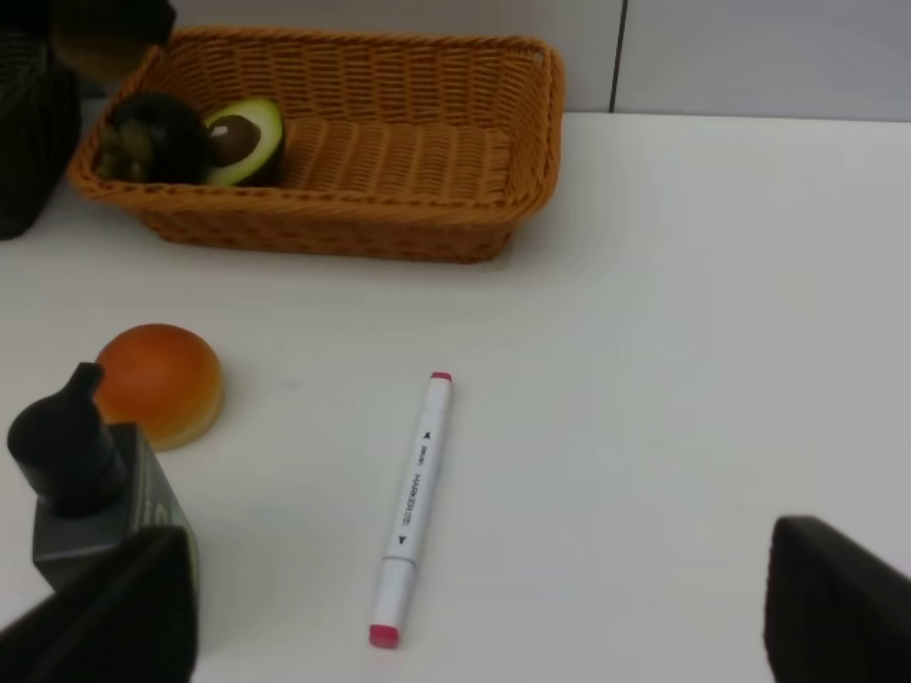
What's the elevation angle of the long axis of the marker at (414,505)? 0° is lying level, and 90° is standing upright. 3 deg
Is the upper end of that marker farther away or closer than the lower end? Farther away
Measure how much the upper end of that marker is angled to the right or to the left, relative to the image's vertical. To the right by 13 deg
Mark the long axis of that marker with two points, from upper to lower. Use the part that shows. (445,372) and (381,647)
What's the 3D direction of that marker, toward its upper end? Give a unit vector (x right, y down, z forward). (0.16, -0.70, 0.70)
